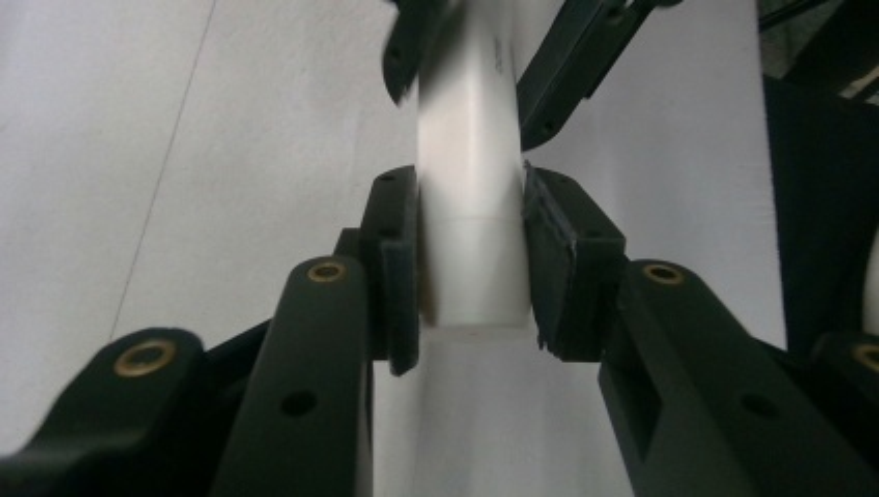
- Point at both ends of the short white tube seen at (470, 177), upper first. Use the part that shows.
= (458, 1) and (481, 336)
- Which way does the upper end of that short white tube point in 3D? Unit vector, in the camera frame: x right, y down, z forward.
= [-0.03, -0.93, 0.36]
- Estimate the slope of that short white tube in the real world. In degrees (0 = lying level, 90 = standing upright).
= 6°.
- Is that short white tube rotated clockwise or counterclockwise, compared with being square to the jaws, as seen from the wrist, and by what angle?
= 3° CCW.
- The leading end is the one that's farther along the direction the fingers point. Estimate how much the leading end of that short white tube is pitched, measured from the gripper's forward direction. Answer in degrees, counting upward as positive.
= 51
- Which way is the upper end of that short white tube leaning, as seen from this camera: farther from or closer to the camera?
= Farther.
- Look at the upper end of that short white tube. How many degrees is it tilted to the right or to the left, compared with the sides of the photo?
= 4° left.
